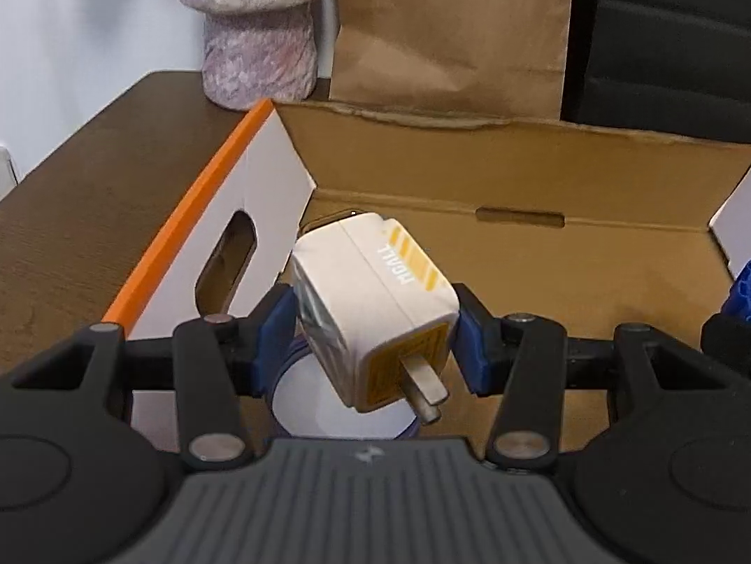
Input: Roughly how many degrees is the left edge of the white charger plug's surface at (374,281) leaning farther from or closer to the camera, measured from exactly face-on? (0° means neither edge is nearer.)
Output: closer by 2°
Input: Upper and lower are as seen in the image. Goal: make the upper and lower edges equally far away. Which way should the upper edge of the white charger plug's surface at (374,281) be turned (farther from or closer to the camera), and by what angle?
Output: turn it closer to the camera by 37°
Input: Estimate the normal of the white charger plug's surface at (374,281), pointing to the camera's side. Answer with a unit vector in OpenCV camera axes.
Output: (0.03, -0.60, -0.80)
